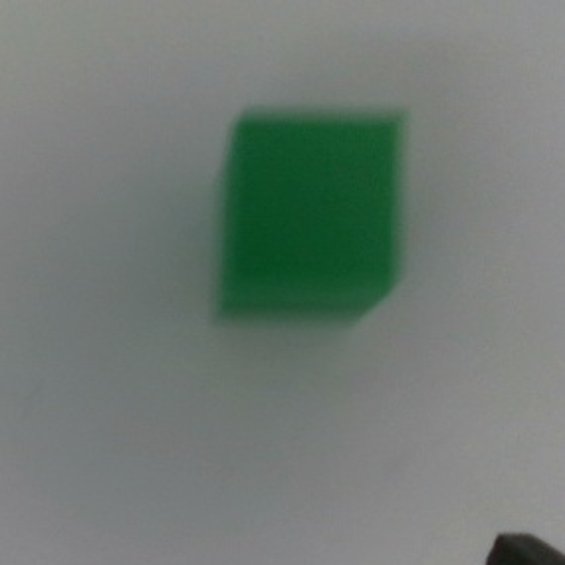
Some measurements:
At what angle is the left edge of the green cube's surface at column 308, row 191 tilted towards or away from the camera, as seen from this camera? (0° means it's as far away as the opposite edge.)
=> Towards the camera by 6°
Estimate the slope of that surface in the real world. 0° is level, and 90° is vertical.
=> 8°
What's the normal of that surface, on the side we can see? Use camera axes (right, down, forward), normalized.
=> [0.08, -0.06, -0.99]
